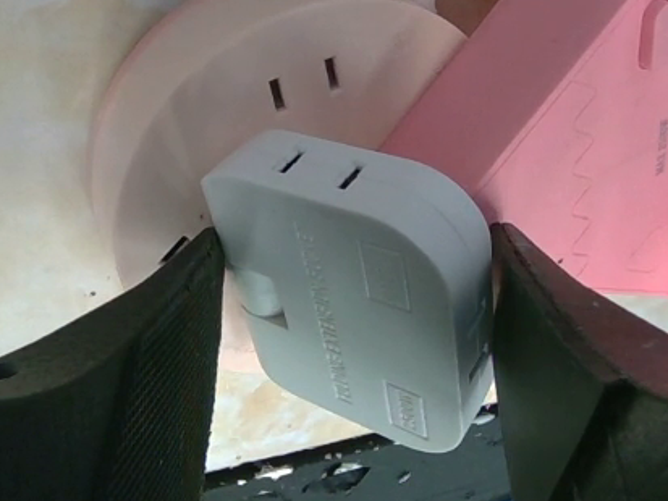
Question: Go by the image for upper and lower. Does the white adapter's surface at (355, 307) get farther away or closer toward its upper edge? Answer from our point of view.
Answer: closer

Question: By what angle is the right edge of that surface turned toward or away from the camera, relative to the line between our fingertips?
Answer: toward by 27 degrees

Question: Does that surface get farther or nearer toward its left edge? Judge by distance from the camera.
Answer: farther

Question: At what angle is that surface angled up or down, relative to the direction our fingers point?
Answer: up by 14 degrees

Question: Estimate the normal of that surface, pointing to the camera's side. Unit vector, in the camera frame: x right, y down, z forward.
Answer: (-0.49, 0.61, -0.63)

